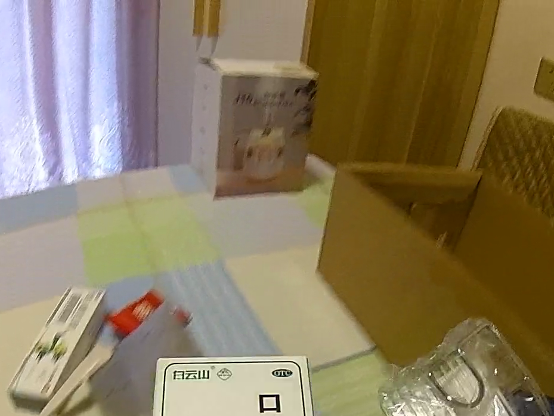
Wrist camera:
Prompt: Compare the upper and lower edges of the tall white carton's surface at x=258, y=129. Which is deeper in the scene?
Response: Lower.

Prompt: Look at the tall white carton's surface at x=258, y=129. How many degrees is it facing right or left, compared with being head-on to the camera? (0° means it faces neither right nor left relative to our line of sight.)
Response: 23° right.

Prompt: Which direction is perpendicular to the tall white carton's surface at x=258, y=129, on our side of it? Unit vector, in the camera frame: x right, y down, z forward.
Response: [0.41, 0.43, -0.80]

